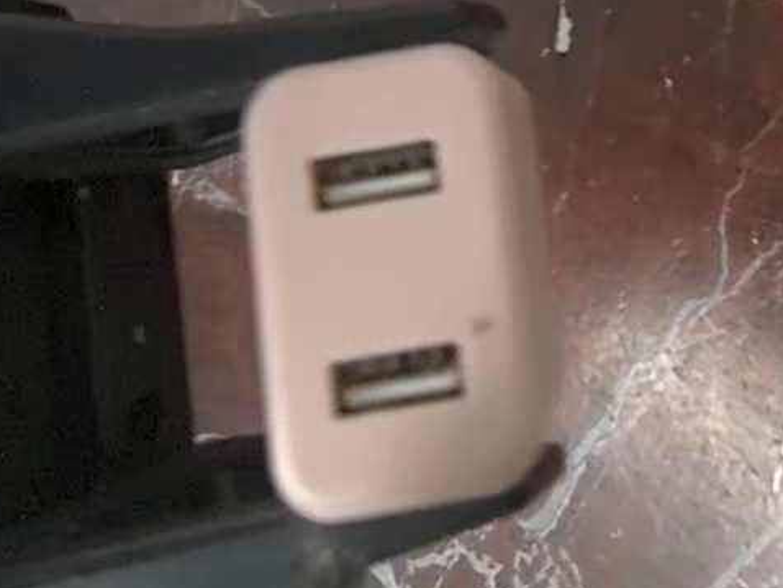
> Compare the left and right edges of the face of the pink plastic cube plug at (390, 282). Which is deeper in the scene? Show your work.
Normal (right, down, forward): (-0.17, 0.09, -0.98)
Result: The left edge
